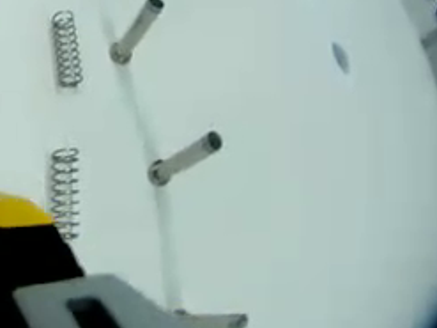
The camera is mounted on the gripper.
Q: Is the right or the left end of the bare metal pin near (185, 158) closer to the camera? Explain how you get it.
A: Ends: right (220, 137); left (149, 178)
Axis, left to right (right, down, forward): (0.63, -0.28, -0.73)
Result: The right end.
